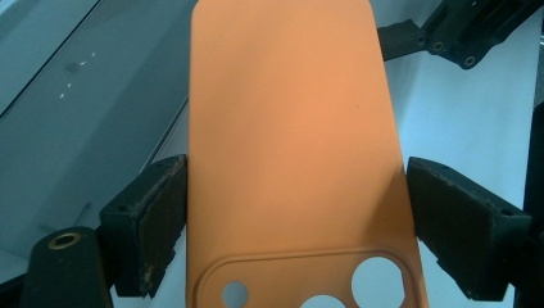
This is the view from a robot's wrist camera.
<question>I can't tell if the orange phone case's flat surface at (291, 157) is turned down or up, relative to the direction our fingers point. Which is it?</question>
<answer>Up</answer>
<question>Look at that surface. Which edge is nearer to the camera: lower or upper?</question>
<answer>The lower edge</answer>
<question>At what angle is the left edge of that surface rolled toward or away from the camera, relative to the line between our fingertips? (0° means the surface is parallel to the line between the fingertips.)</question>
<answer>Away from the camera by 1 degree</answer>
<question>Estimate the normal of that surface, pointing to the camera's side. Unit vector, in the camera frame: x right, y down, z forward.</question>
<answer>x=-0.02, y=-0.28, z=-0.96</answer>
